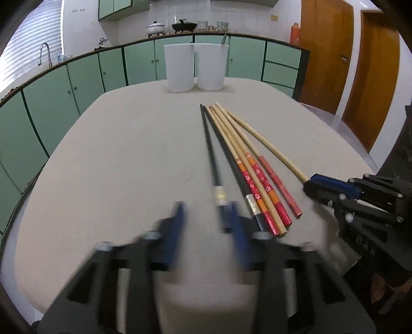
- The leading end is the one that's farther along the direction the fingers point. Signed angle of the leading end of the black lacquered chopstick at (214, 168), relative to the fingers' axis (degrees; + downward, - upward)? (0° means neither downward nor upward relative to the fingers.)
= -30
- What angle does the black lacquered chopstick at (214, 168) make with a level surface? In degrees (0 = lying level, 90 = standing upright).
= 1 degree
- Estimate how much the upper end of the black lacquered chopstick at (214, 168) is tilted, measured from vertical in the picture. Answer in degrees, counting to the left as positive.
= 12
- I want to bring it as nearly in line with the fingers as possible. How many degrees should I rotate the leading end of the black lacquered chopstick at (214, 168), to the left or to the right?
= turn it right by 8 degrees
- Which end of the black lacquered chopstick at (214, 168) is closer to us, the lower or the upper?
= lower
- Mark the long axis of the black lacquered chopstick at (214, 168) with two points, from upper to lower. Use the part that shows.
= (200, 104) and (227, 232)
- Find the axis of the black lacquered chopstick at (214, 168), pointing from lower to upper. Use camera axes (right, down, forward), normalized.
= [-0.11, -0.70, 0.70]
